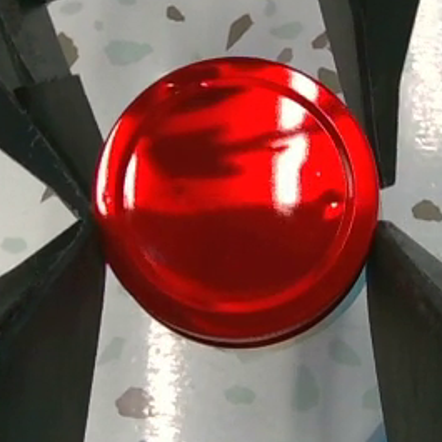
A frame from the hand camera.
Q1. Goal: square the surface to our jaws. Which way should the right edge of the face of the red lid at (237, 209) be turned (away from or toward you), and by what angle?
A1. turn it 6 degrees away from me

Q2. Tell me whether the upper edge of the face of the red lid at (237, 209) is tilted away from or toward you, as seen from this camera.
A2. away from me

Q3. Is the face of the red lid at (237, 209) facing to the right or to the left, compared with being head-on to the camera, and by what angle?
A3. 6 degrees to the left

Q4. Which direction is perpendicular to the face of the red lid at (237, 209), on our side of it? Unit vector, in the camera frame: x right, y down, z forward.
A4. x=-0.13, y=-0.16, z=-0.98

